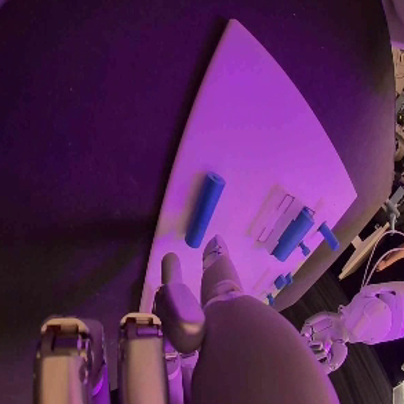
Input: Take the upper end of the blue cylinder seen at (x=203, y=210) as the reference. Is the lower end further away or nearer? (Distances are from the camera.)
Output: Further away
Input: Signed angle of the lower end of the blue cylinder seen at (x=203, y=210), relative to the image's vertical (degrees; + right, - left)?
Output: -20
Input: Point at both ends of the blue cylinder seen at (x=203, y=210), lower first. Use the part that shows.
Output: (x=190, y=246) and (x=217, y=174)
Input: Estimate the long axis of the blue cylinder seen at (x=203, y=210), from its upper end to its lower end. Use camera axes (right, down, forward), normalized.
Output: [-0.36, 0.83, 0.43]
